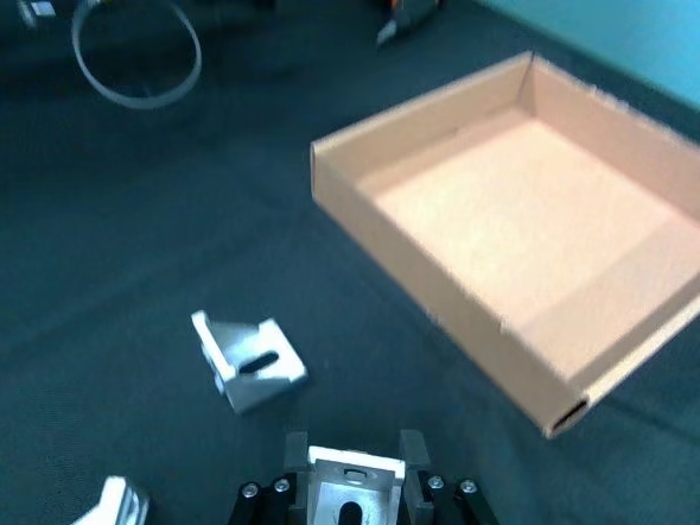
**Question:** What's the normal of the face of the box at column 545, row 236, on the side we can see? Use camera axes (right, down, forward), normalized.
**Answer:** x=0.08, y=-0.63, z=-0.77

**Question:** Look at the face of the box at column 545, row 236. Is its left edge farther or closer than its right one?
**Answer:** closer

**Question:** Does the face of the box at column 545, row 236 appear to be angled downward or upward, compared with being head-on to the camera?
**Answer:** up

